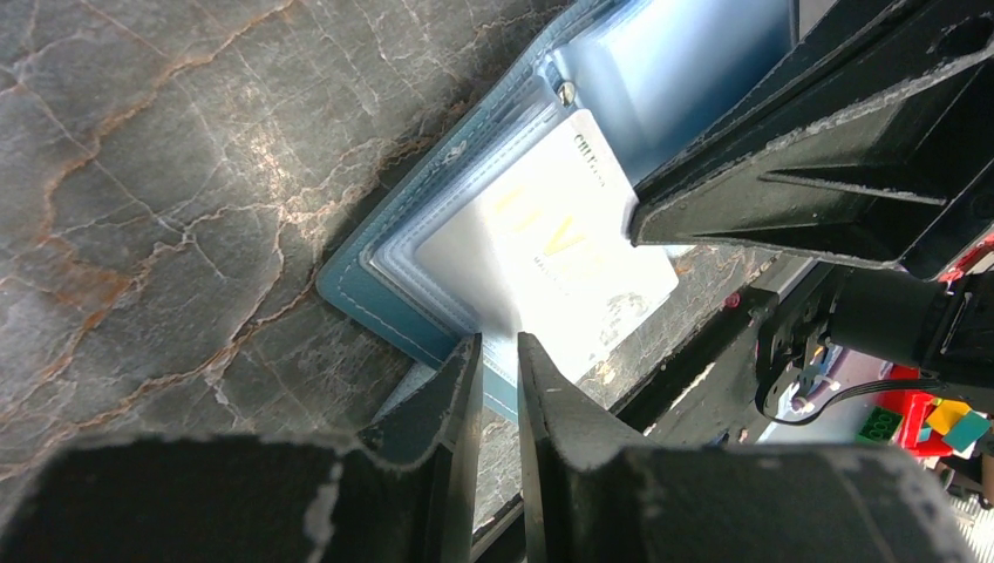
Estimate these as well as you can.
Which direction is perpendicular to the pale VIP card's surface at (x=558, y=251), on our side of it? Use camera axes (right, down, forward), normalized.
[0.42, 0.51, -0.75]
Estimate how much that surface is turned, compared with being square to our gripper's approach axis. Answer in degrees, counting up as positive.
16
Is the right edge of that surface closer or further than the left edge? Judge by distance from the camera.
Further.
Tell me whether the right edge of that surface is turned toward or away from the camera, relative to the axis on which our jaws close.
Away.
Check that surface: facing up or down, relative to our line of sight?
Down.
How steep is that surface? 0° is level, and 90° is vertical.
19°.
